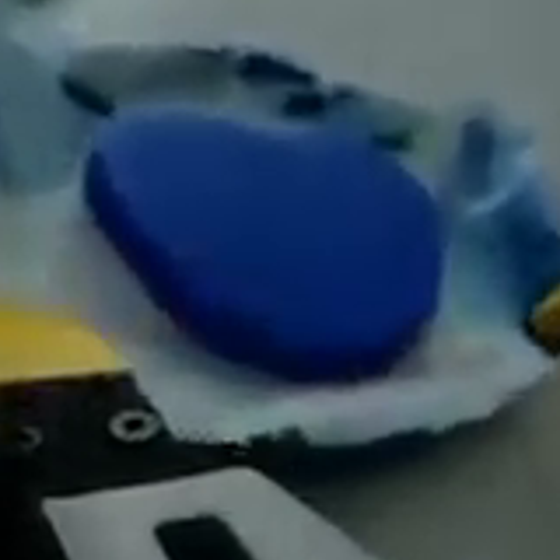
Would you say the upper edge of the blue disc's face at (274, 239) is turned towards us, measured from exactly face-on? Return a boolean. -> false
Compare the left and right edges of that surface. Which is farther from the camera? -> the right edge
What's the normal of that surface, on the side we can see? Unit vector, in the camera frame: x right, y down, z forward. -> (0.52, -0.55, -0.65)
